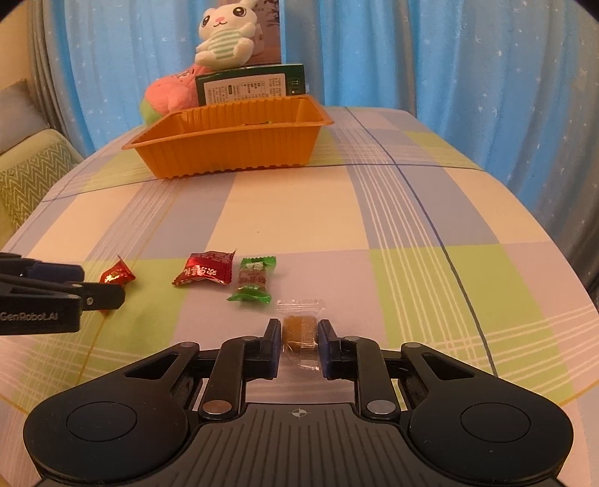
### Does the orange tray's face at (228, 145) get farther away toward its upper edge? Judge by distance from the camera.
no

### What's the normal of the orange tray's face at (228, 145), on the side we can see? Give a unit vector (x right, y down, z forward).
[0.08, 0.87, -0.49]

